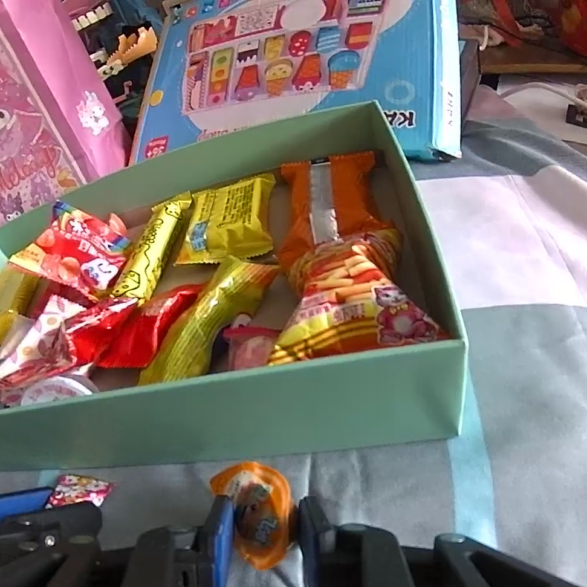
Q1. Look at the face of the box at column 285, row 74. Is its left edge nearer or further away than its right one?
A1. Further away

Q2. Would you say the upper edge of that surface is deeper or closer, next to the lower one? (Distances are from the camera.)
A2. Deeper

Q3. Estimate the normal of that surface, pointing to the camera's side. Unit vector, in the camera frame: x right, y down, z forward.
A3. (-0.45, -0.11, -0.89)

